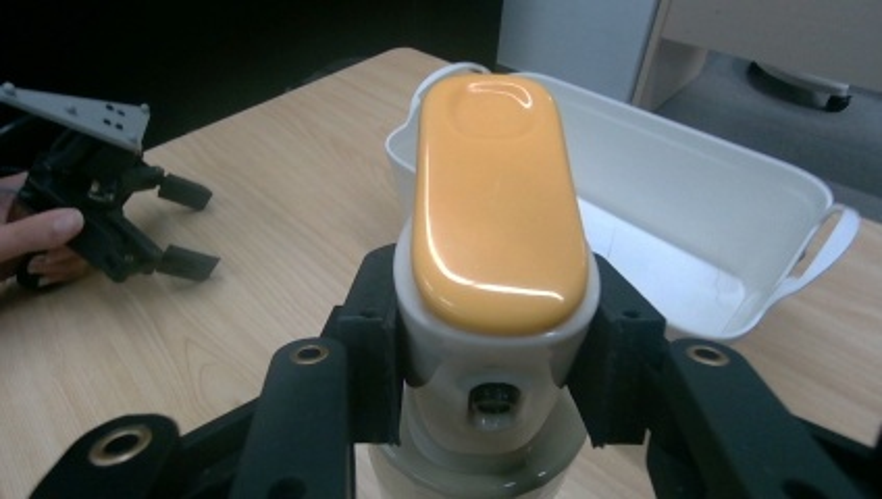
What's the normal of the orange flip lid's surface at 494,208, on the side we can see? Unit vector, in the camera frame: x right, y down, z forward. [0.03, -0.55, -0.84]
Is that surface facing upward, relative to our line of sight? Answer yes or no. Yes.
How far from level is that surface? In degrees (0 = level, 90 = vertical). 12°.
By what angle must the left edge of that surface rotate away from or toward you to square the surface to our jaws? Turn it 1° away from me.
